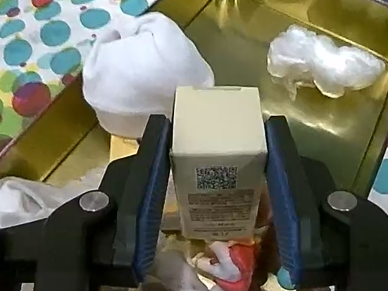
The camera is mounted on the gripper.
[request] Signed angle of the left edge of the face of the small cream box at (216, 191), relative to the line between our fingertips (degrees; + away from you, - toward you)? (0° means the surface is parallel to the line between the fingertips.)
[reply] -1
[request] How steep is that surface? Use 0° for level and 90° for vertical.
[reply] 76 degrees
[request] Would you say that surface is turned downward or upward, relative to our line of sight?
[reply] down
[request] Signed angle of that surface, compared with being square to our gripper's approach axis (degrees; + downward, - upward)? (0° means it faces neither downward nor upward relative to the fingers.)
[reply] 19
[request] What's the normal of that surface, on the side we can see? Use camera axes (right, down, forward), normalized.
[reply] (-0.02, 0.78, -0.63)
